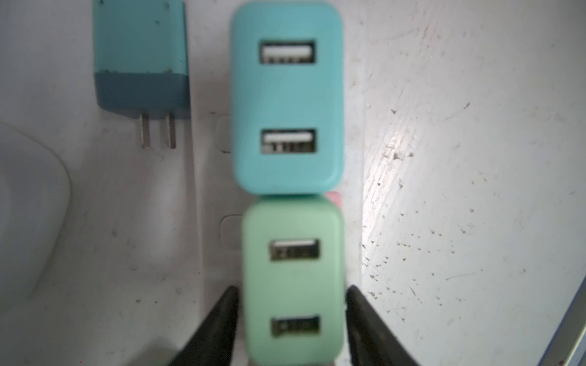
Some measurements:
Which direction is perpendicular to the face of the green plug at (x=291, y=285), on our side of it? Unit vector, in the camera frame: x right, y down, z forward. [0.05, 0.07, -1.00]
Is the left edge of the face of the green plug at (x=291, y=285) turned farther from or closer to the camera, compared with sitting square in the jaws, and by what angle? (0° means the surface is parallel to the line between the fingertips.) closer by 2°
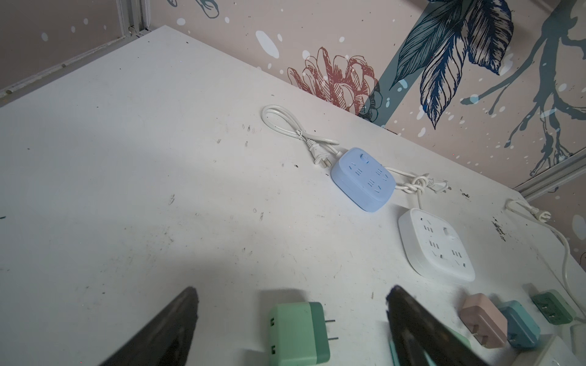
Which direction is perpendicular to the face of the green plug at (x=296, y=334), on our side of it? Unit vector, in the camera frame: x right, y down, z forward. [0.32, -0.62, -0.72]
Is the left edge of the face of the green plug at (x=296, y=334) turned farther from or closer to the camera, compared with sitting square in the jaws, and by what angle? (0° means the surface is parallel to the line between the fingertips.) closer by 18°
